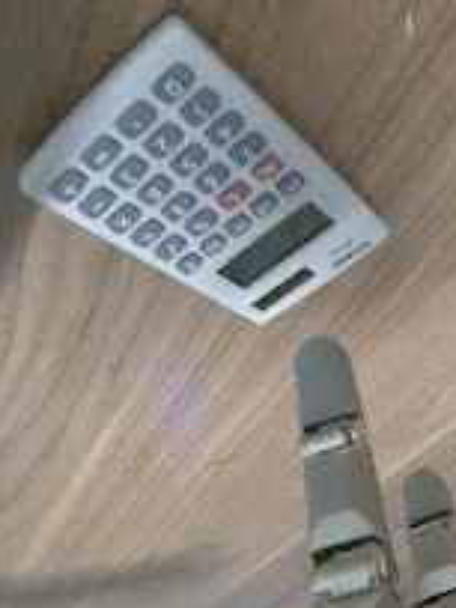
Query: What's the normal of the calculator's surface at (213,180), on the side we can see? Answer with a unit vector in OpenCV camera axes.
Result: x=0.15, y=0.80, z=-0.58
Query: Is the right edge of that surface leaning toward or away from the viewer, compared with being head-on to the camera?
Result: away from the viewer
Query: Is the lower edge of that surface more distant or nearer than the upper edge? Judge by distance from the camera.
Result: more distant
